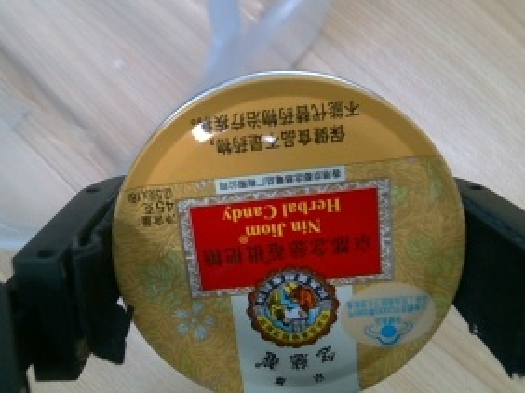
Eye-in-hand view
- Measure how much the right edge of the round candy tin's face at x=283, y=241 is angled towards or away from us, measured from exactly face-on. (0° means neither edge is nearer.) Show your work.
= Normal (right, down, forward): [0.05, 0.22, -0.97]
Result: Away from us by 6°.
